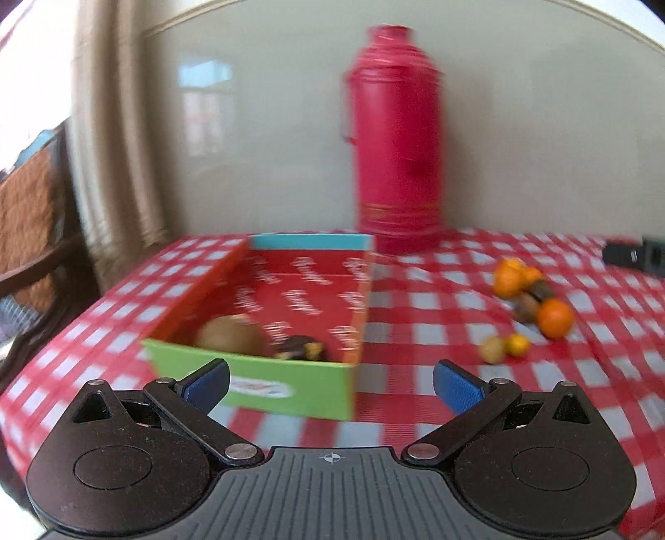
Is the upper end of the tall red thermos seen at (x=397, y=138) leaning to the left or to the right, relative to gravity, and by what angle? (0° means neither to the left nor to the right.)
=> 1 degree left.
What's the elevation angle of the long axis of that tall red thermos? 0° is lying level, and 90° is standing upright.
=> 89 degrees.
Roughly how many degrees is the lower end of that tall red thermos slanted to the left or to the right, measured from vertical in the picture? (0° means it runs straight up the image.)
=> 3 degrees right.
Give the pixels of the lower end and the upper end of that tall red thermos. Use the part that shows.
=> (x=399, y=254) and (x=388, y=24)
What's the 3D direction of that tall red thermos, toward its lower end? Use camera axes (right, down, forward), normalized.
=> x=0.08, y=0.91, z=0.42
